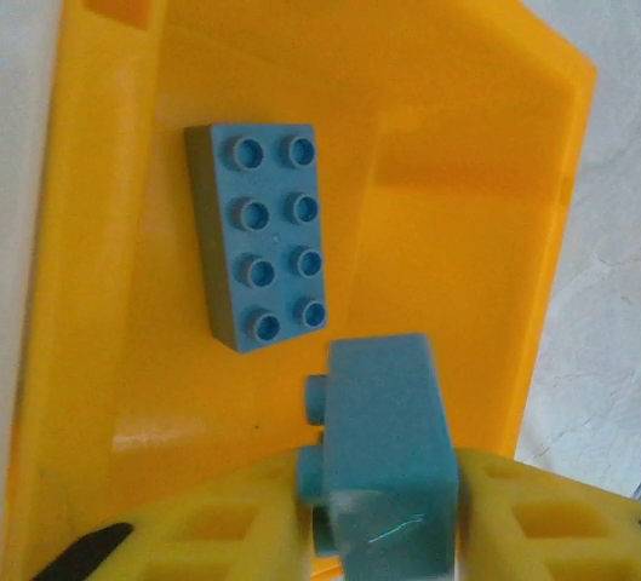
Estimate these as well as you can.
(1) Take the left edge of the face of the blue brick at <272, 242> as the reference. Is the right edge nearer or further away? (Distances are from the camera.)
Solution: Further away
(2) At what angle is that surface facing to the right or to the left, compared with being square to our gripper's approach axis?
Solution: 36° to the right
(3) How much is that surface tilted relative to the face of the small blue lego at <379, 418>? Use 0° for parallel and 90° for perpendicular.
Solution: 77°
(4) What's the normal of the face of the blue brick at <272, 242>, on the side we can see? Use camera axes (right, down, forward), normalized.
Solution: x=0.48, y=0.21, z=-0.85
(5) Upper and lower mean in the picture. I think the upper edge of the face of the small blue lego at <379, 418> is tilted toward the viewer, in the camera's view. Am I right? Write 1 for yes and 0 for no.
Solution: 0
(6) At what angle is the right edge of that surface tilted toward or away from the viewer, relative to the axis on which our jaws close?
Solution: 1° toward the viewer
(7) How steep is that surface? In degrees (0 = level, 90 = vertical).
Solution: 78°
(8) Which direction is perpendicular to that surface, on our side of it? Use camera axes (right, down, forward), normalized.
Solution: x=-0.10, y=-0.84, z=-0.53
